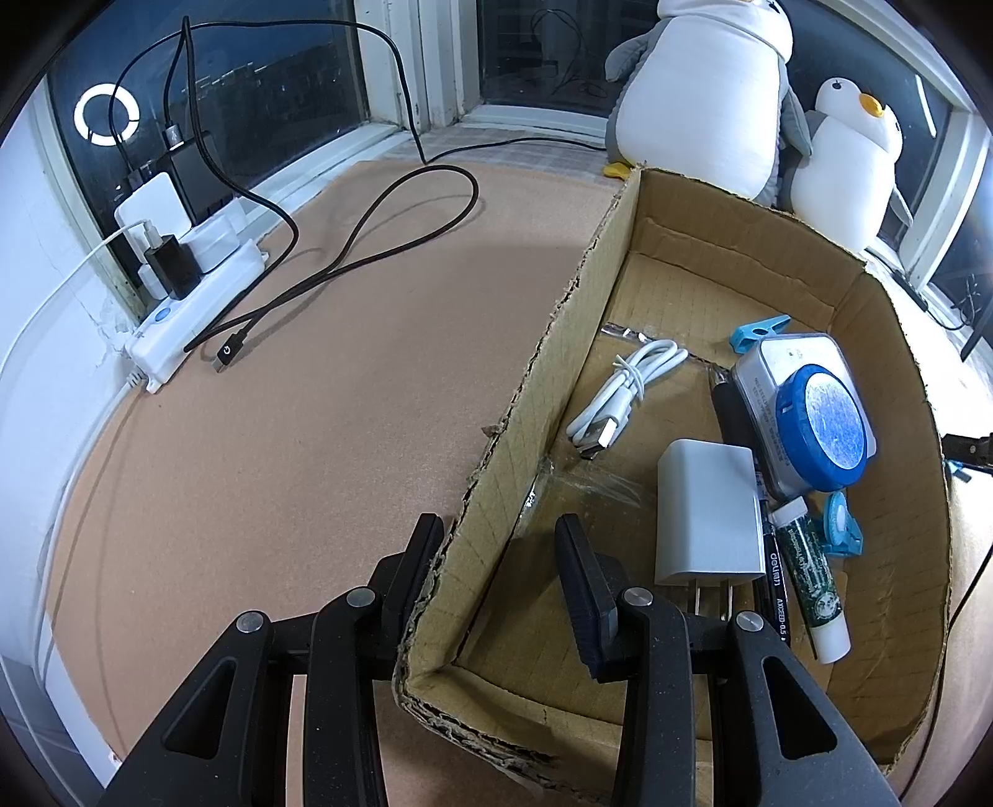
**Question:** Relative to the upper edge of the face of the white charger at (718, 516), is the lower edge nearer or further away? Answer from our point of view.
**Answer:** nearer

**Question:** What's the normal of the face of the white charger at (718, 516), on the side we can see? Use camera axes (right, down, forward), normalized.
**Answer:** x=-0.04, y=-0.57, z=-0.82

